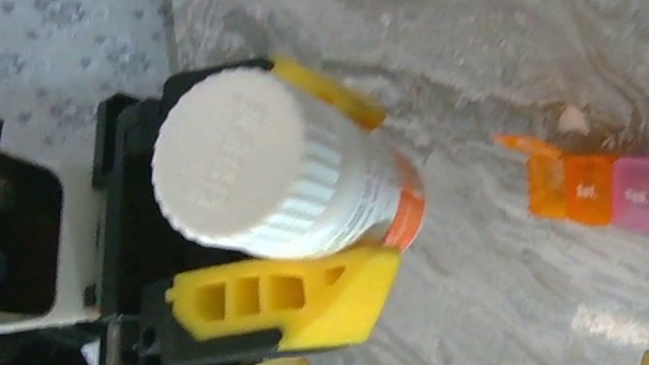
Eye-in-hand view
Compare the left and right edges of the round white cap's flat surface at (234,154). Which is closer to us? The right edge.
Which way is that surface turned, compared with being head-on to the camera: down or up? Up.
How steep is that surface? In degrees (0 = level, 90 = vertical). 33°.
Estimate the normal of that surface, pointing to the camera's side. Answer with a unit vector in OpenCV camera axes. x=-0.45, y=-0.17, z=-0.88
